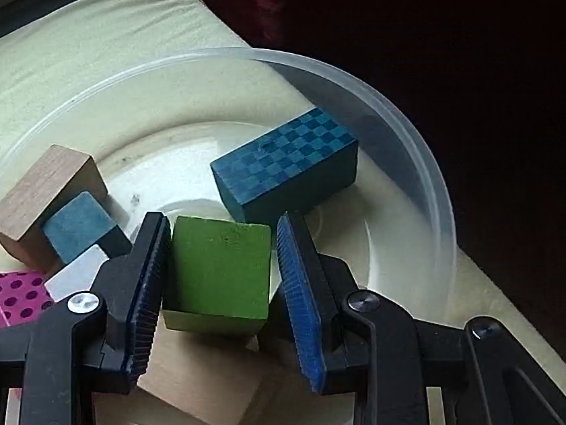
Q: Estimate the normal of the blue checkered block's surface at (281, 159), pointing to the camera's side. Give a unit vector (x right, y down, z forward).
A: x=-0.07, y=-0.54, z=-0.84
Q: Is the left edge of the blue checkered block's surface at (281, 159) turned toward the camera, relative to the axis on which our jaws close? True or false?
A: False.
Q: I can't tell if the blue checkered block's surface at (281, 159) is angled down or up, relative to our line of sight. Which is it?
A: Up.
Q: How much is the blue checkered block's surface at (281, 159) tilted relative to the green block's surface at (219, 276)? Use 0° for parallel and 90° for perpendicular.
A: 20°.
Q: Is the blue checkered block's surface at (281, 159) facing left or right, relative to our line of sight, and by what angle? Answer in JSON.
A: {"direction": "left", "degrees": 6}
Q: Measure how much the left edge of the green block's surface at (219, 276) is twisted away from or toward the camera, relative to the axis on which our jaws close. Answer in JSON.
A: {"direction": "away", "degrees": 2}
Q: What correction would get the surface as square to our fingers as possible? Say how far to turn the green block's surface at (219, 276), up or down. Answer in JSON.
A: {"turn": "down", "degrees": 44}
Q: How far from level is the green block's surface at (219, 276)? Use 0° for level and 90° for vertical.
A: 20°.
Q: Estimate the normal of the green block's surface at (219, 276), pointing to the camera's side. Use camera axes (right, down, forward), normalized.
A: x=0.10, y=-0.26, z=-0.96
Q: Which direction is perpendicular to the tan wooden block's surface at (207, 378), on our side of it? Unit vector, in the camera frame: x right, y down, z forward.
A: x=-0.08, y=-0.55, z=-0.83
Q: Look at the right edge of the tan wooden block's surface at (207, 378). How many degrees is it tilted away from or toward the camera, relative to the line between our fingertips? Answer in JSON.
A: {"direction": "toward", "degrees": 11}
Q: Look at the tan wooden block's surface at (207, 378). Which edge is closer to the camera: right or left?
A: Right.
